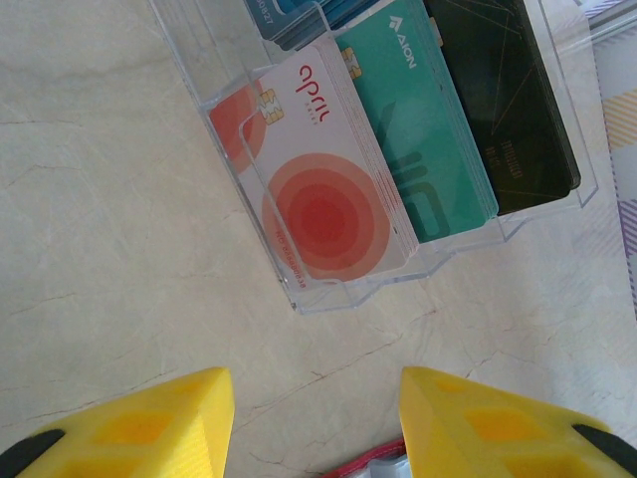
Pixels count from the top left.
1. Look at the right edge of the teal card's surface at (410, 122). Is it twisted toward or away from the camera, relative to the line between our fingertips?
Toward the camera
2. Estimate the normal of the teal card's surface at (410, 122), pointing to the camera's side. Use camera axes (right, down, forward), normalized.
[-0.32, 0.27, -0.91]
